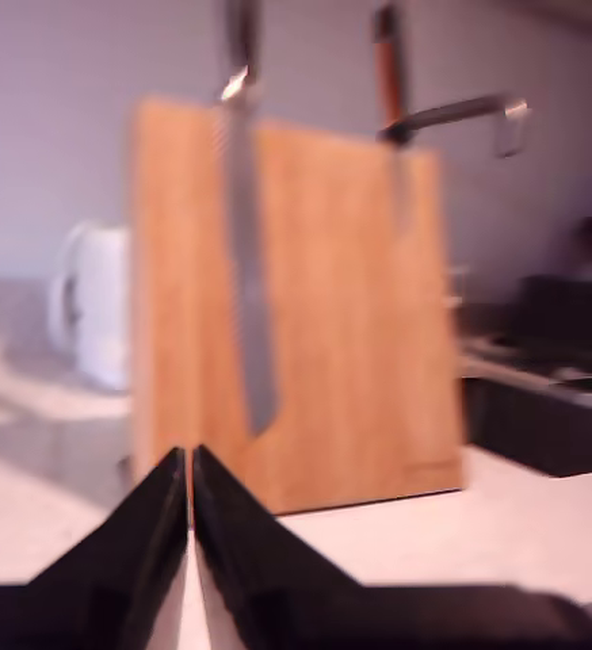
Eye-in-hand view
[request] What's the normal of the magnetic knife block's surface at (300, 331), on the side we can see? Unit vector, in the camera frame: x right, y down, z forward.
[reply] x=0.58, y=-0.09, z=-0.81
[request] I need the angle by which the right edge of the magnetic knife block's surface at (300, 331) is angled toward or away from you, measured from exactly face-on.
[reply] Away by 36°.
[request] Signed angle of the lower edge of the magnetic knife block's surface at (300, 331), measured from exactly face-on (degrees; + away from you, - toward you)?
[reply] -6
